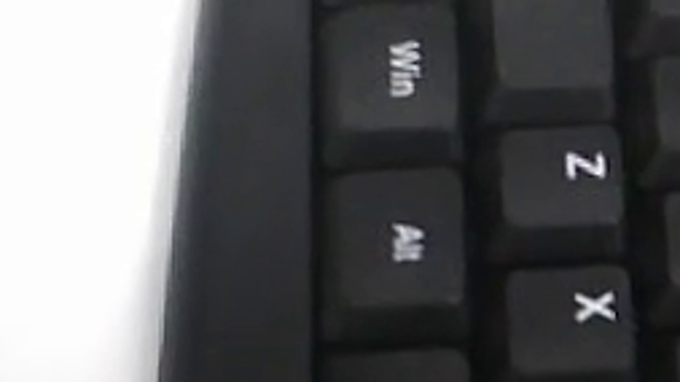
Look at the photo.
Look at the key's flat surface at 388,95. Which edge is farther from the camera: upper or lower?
upper
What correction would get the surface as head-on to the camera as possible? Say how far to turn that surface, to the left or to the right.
turn it right by 14 deg
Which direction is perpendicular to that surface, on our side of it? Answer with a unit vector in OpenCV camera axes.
[-0.23, -0.55, -0.80]
